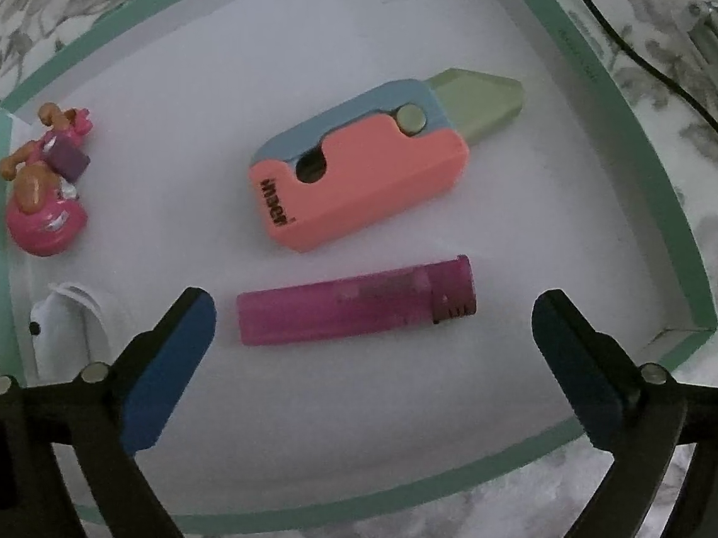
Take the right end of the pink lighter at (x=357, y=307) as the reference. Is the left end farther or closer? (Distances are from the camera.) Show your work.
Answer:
Ends: left (x=237, y=323); right (x=475, y=284)
Axis, right to left (right, down, forward): (-0.98, 0.18, 0.12)
Result: farther
